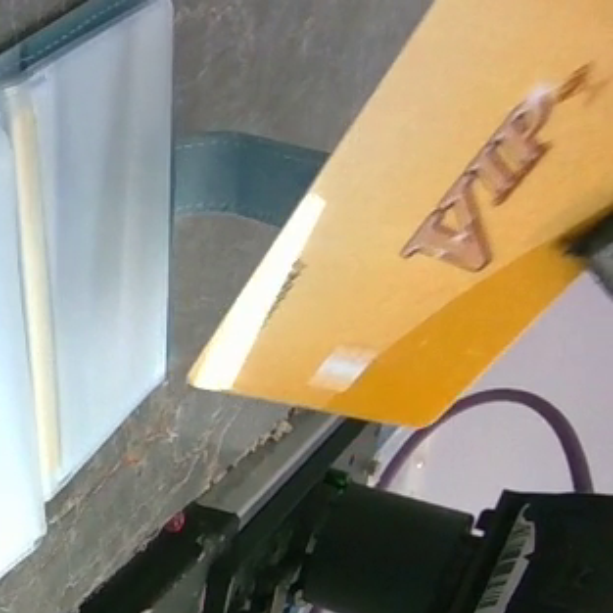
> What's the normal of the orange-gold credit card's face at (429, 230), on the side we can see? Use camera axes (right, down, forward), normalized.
x=0.31, y=0.56, z=-0.77
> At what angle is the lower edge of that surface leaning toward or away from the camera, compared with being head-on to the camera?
Away by 33 degrees
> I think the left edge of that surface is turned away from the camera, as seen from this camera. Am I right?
Nope
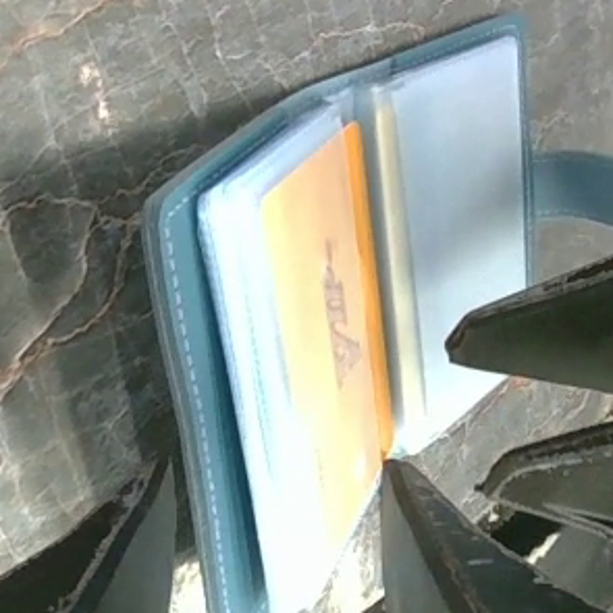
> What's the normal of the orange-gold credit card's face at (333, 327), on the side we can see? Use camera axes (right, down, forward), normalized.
x=0.90, y=0.05, z=-0.43
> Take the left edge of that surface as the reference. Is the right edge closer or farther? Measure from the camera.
Farther
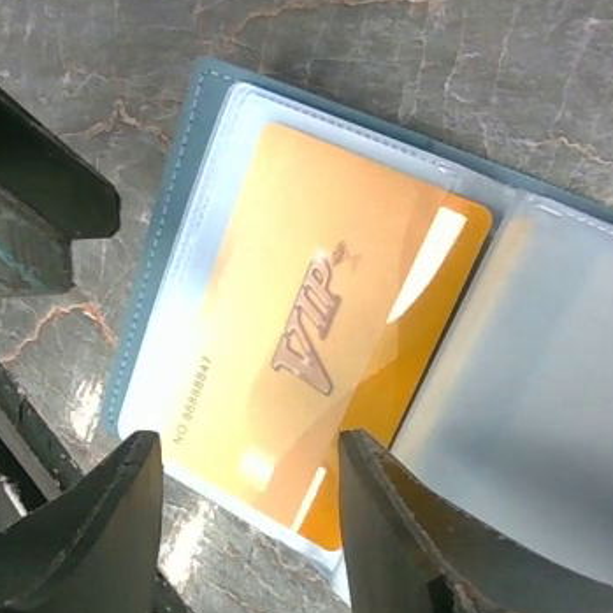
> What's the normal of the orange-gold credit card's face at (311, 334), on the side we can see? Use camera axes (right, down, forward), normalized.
x=-0.41, y=0.09, z=-0.91
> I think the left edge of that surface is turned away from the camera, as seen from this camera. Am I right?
Yep
